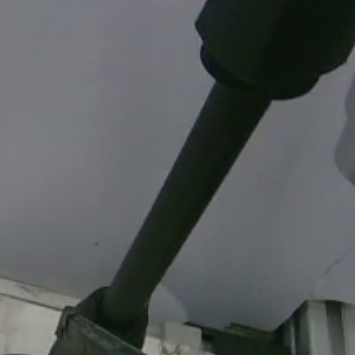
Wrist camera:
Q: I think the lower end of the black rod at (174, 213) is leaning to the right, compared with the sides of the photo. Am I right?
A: nope
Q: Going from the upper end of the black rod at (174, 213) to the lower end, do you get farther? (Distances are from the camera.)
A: yep
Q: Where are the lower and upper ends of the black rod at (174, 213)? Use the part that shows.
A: (106, 328) and (248, 87)
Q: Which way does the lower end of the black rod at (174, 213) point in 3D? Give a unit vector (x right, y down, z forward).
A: (-0.32, 0.63, 0.71)
